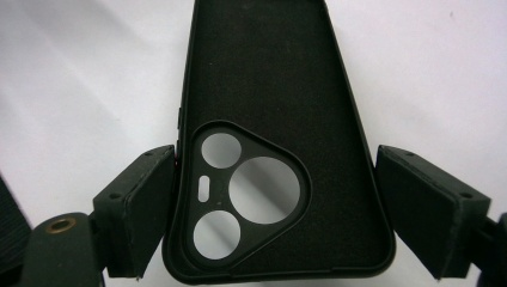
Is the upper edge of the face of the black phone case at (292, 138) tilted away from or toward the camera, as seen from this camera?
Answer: Away
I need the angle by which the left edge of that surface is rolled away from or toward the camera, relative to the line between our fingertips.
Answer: 1 deg toward
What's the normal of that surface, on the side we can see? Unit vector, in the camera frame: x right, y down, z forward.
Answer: (0.03, -0.46, -0.89)
